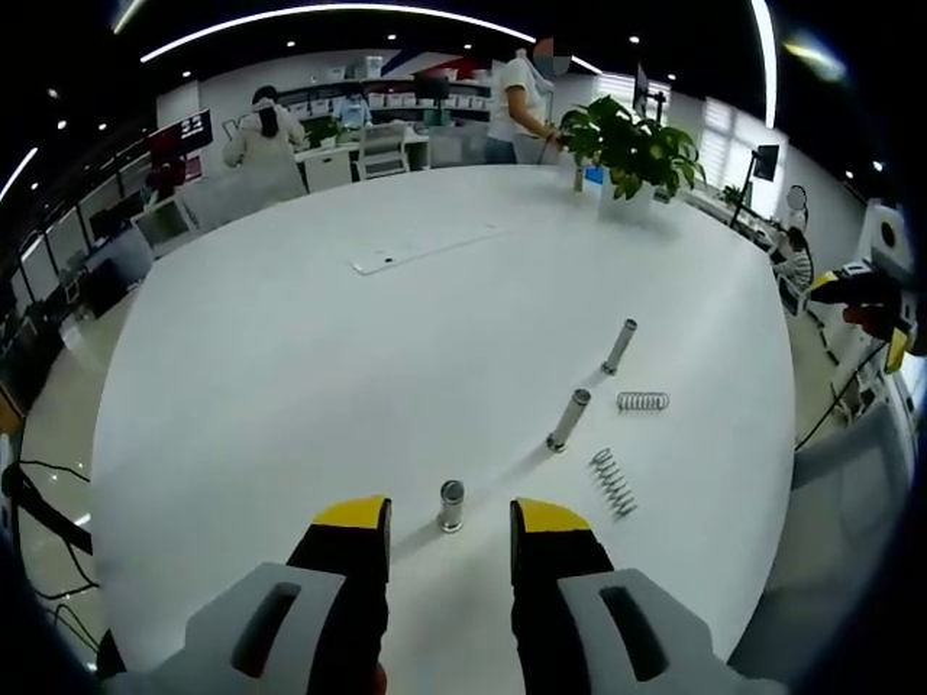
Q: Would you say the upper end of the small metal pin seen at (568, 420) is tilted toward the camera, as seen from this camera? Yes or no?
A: Yes.
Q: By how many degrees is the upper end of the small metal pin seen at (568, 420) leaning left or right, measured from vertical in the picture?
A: Right by 29 degrees.
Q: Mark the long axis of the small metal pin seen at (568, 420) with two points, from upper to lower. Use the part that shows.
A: (585, 389) and (551, 449)
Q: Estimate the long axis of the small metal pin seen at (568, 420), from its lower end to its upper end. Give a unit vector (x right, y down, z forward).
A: (0.05, -0.73, -0.68)
